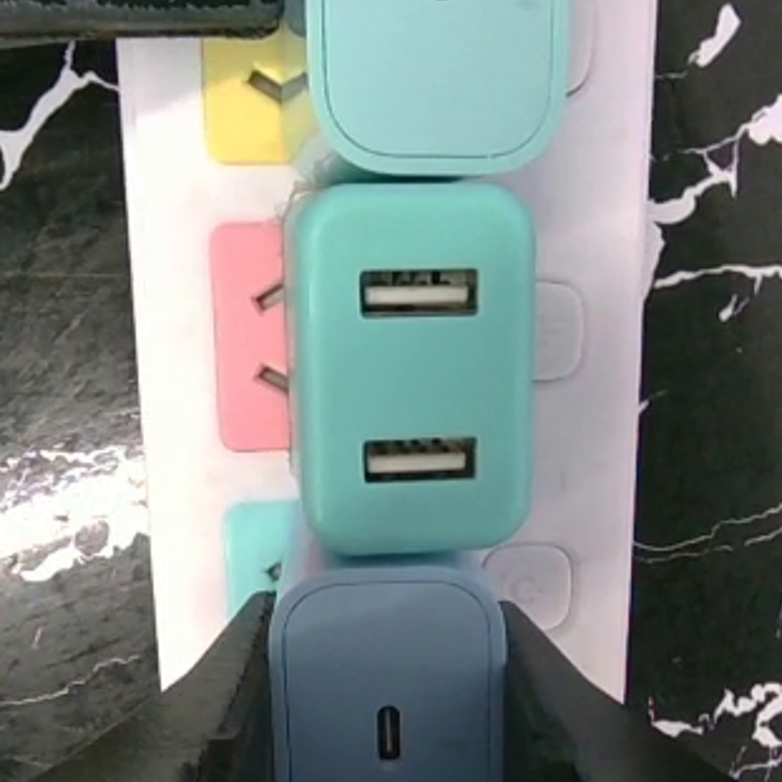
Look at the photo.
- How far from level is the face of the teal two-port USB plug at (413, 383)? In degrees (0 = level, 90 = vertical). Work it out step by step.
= Normal (right, down, forward): x=0.09, y=0.17, z=-0.98
Up: x=0.11, y=0.14, z=-0.98
Result: 2 deg.
